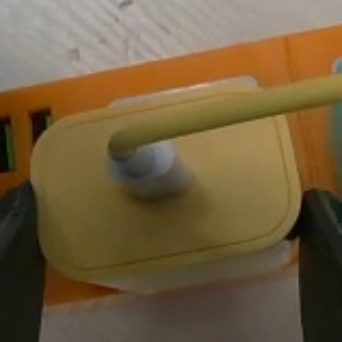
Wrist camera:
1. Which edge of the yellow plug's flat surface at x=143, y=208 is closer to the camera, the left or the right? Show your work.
Normal (right, down, forward): (-0.17, -0.17, -0.97)
Result: The right edge.
